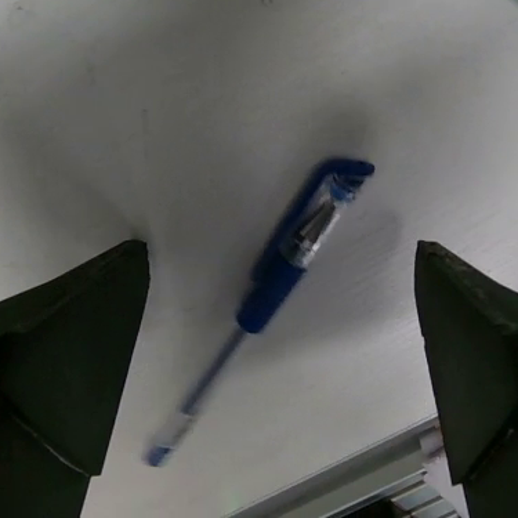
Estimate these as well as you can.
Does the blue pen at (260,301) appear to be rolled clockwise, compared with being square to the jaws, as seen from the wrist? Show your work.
Ends: upper (355,154); lower (153,466)
Axis, lower to upper (right, down, forward): [0.42, -0.69, -0.58]
Fingers: [0.05, -0.85, 0.53]
Result: Yes
